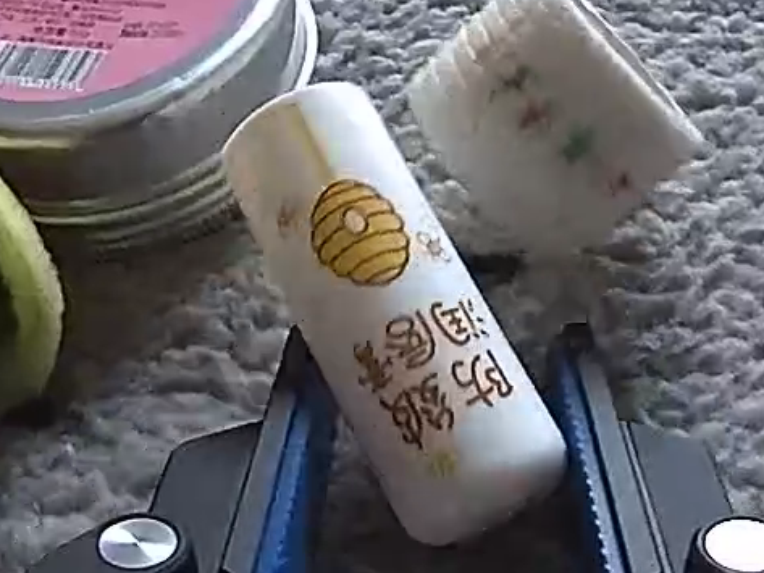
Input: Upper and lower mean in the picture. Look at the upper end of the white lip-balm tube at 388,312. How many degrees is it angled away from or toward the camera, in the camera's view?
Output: 19° away from the camera
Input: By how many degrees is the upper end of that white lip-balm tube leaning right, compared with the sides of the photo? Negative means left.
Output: -28
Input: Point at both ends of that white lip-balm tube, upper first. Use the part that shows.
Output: 278,97 and 502,522
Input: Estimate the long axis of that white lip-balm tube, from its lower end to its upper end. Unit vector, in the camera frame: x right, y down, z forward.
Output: (-0.44, -0.83, 0.34)
